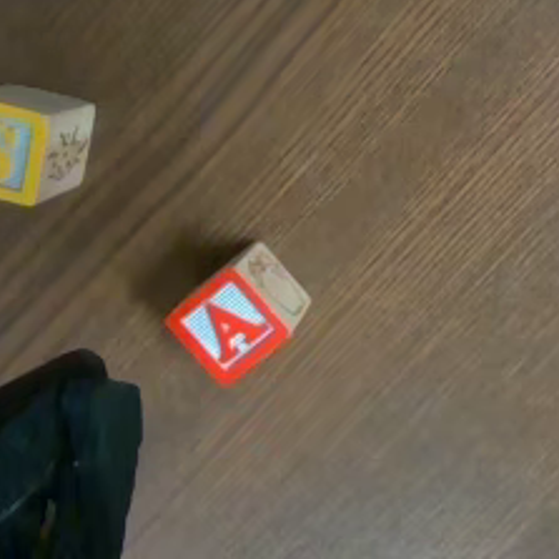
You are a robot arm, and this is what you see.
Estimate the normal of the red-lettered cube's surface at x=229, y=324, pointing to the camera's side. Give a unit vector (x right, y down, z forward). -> x=-0.23, y=0.31, z=-0.92
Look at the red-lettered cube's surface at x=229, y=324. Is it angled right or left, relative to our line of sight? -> left
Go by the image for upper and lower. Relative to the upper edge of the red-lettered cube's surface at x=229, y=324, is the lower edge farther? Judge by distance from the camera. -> yep
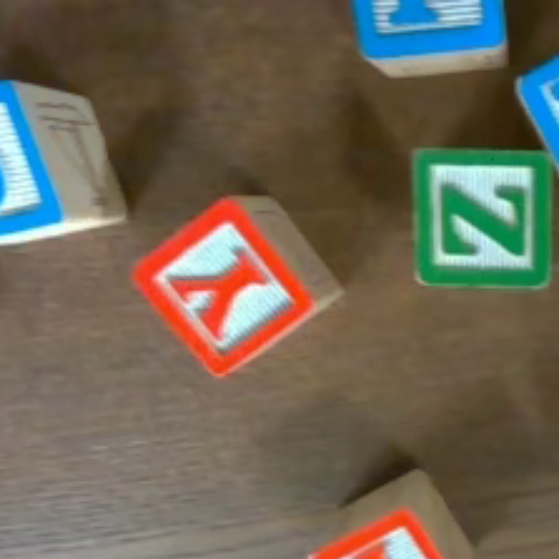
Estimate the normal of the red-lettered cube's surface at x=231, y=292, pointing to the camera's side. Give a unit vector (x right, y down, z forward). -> x=-0.28, y=0.11, z=-0.96
